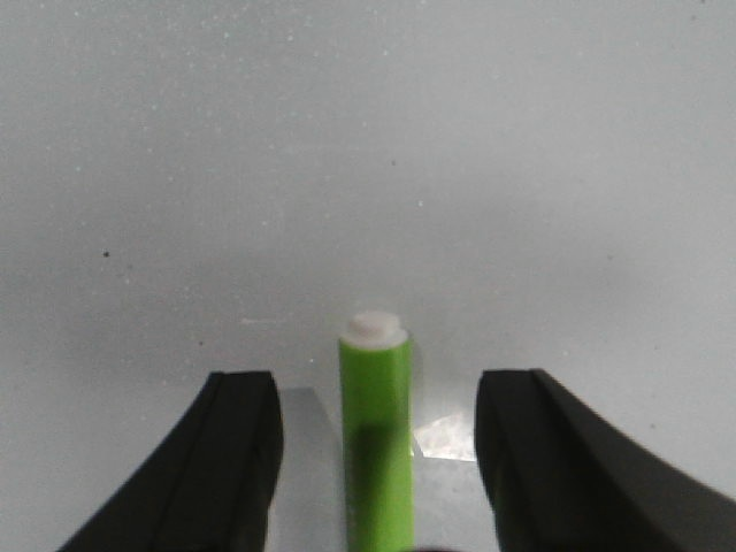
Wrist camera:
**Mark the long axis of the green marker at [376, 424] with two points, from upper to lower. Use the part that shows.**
[374, 312] and [378, 551]

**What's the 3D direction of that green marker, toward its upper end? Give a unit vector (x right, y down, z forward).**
x=-0.02, y=-0.99, z=-0.16

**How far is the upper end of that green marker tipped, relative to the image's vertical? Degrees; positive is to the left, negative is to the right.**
1

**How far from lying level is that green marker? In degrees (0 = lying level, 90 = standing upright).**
0 deg.

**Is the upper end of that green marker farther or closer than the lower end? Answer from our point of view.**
Closer.

